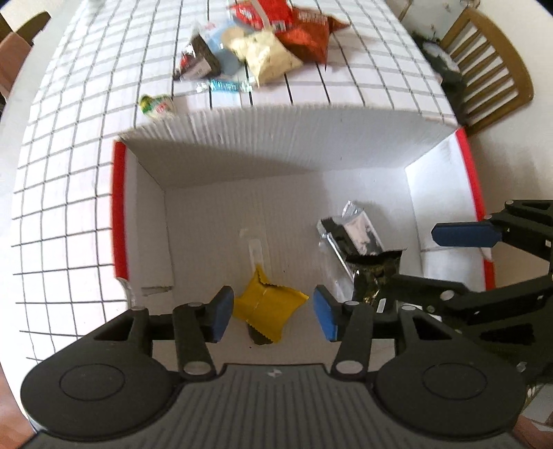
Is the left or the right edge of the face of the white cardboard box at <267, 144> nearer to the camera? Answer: Left
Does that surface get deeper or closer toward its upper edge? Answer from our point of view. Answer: Closer
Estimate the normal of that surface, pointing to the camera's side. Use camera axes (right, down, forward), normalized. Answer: [0.15, 0.96, -0.24]
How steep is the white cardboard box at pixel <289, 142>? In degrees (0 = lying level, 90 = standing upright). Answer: 2 degrees
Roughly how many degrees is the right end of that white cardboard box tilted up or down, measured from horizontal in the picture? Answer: 4 degrees up
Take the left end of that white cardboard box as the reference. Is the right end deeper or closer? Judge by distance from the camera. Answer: Deeper
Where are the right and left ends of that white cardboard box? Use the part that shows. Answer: <454, 142> and <124, 167>
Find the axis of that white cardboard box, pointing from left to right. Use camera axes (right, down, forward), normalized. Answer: [0.99, -0.12, 0.09]
